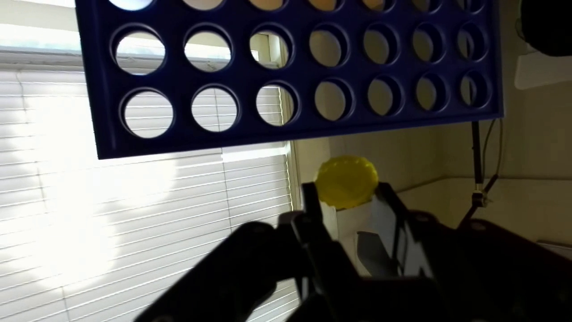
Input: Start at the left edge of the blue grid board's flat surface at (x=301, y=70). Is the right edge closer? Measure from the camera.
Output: No
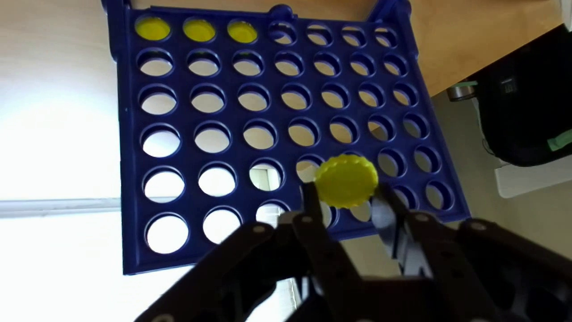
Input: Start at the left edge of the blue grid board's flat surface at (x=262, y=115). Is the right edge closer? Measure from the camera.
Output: No
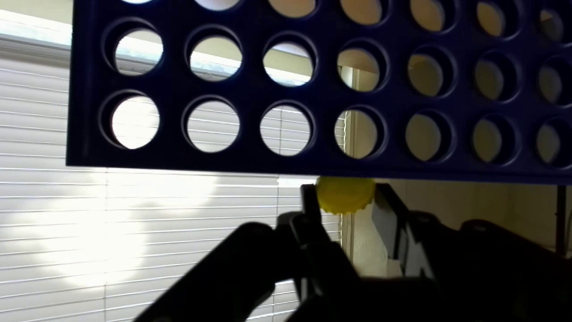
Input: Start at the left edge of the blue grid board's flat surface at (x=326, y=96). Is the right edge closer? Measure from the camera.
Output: No
